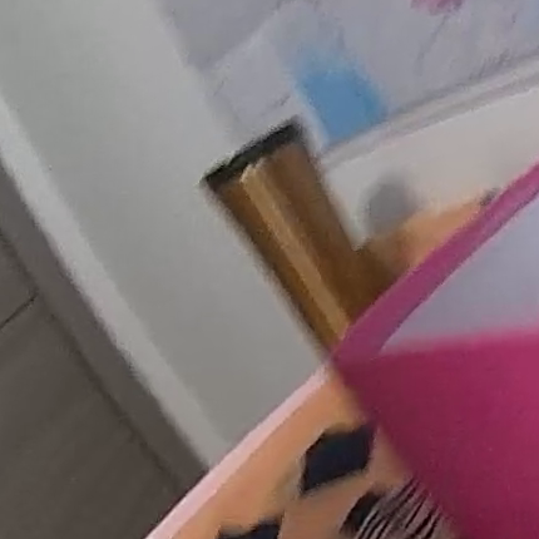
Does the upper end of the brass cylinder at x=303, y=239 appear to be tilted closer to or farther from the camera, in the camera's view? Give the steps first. Ends: upper x=245, y=147; lower x=362, y=331
Axis, lower to upper (right, down, forward): (-0.56, -0.81, -0.18)
Result: closer
